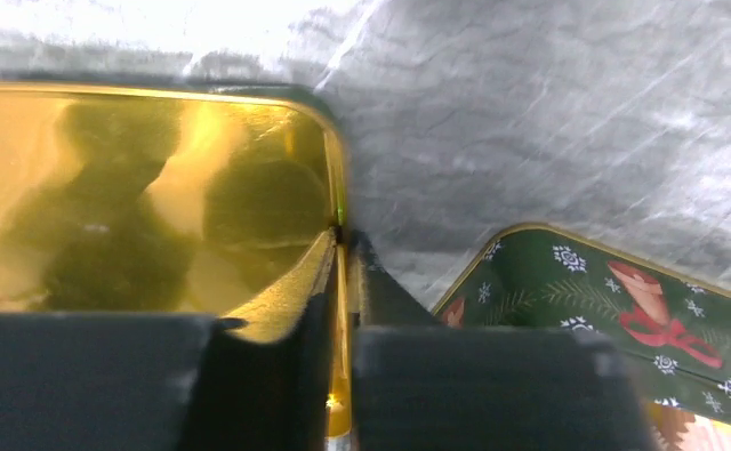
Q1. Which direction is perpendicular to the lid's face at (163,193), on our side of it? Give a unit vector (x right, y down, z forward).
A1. (0.02, 0.61, -0.79)

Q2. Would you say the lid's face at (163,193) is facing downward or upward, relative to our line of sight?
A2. Down.

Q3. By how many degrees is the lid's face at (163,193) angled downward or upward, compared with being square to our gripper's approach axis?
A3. Up by 18°.

